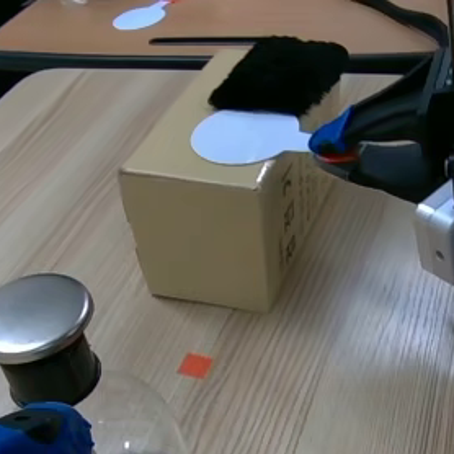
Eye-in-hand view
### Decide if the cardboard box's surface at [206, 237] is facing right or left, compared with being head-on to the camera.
left

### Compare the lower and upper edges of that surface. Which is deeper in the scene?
lower

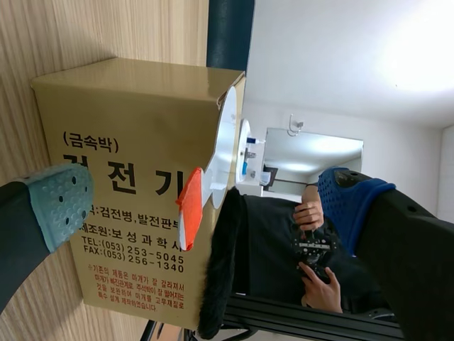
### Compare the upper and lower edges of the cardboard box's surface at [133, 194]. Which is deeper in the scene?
lower

